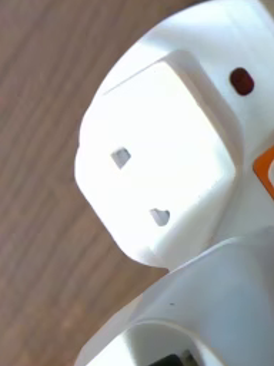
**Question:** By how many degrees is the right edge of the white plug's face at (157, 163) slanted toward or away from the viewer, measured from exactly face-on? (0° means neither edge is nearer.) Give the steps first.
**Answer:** Normal (right, down, forward): x=-0.79, y=0.14, z=-0.60
Result: 51 degrees toward

